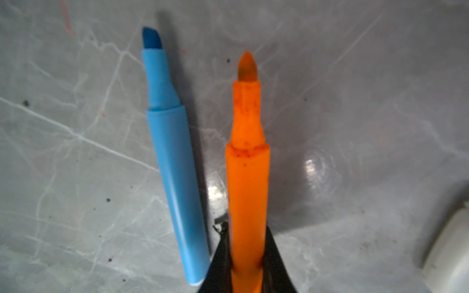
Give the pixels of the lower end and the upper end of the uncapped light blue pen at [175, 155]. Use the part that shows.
[202, 282] and [149, 27]
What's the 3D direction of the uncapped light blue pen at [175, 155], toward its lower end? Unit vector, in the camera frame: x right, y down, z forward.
(0.09, 0.93, 0.35)
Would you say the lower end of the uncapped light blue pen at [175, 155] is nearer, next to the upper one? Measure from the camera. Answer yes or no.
no
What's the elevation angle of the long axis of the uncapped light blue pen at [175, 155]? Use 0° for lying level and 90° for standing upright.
2°
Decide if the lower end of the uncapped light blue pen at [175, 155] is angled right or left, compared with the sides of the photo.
right
